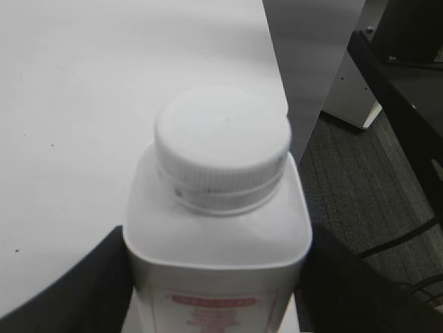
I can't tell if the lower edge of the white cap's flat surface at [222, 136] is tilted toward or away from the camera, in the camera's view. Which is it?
Toward the camera
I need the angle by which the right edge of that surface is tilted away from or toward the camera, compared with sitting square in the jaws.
6 degrees away from the camera
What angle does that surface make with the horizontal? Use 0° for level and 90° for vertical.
5 degrees
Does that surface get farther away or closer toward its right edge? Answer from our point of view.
Farther away
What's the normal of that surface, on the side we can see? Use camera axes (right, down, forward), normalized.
(0.12, -0.62, -0.78)
